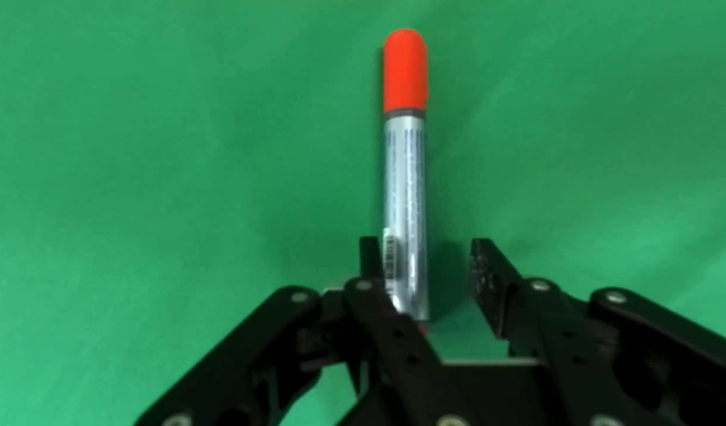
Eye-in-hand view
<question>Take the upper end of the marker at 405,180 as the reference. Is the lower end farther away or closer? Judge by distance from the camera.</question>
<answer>closer</answer>
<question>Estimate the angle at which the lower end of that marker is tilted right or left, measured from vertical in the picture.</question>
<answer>0 degrees</answer>
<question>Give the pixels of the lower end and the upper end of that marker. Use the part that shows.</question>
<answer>406,323 and 404,29</answer>
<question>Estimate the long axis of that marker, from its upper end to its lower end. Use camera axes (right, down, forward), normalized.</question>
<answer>[-0.01, 0.99, -0.12]</answer>
